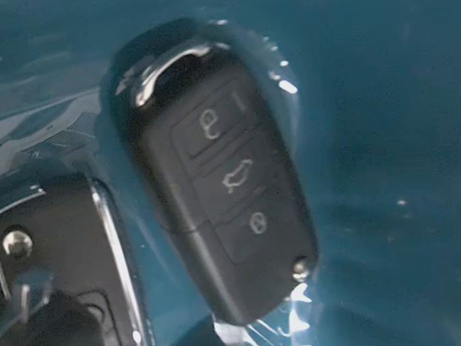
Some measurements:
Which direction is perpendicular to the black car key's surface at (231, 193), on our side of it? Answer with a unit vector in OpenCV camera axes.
[0.53, 0.20, -0.83]
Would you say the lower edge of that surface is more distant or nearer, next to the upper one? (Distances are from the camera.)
more distant
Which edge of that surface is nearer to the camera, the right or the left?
the left edge
